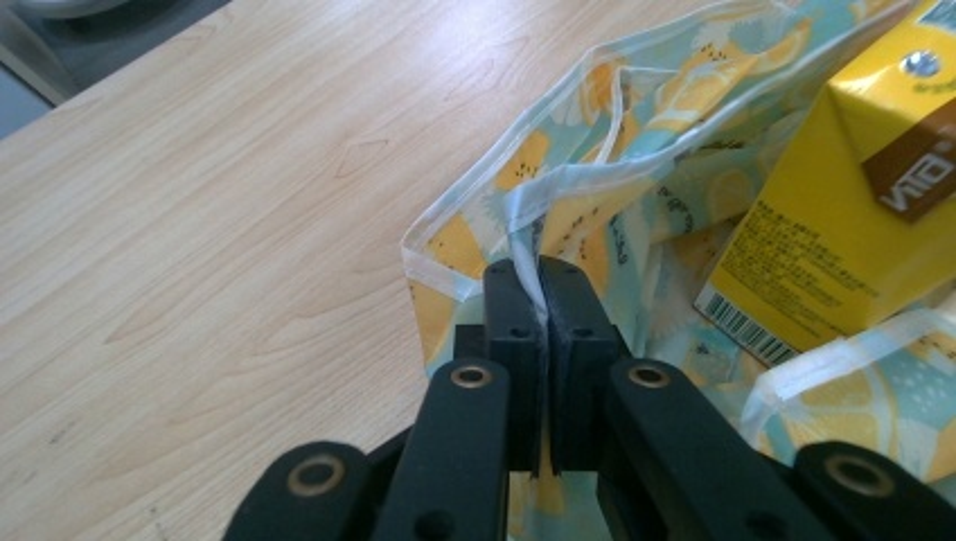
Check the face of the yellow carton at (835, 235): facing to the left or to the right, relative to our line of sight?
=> left
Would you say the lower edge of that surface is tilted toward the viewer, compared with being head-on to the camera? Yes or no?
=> no
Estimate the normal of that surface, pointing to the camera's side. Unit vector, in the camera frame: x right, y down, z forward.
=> (-0.79, 0.58, -0.20)
